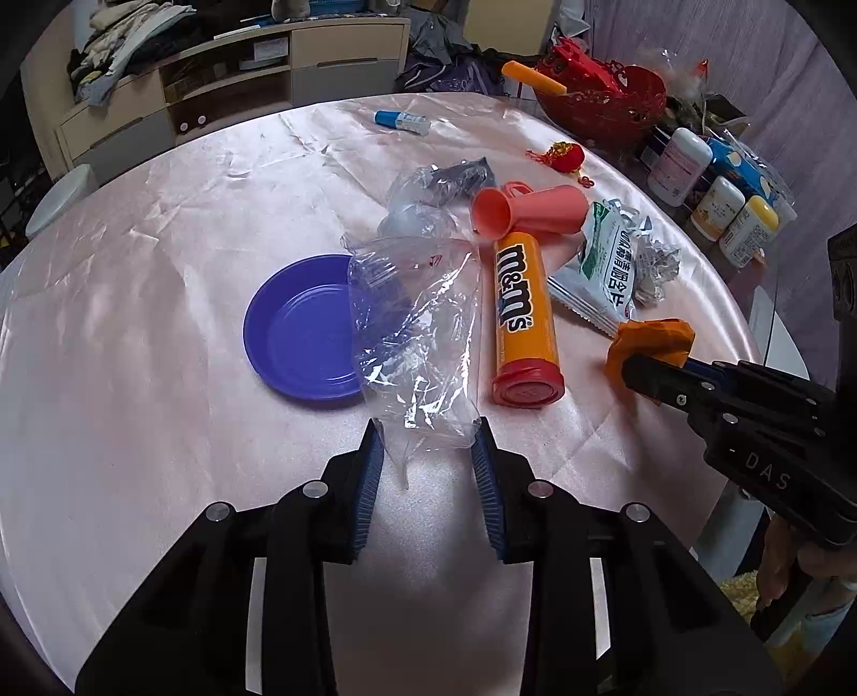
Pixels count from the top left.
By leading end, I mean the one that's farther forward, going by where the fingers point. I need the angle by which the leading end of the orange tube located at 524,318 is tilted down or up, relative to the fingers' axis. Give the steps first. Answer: Ends: upper 515,229; lower 527,407
Axis, lower to upper (right, down, forward): [0.11, -0.86, 0.50]
Fingers: [-0.01, -0.27, 0.96]
Result: up by 44 degrees
